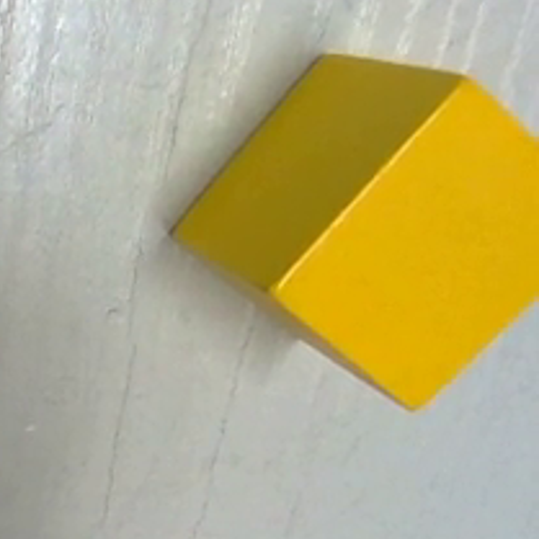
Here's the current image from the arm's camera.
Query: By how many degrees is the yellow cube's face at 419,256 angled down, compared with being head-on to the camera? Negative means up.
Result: 19
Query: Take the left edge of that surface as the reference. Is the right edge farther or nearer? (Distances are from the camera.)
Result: farther
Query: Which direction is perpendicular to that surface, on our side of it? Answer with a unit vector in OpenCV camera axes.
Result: [0.44, 0.27, -0.85]
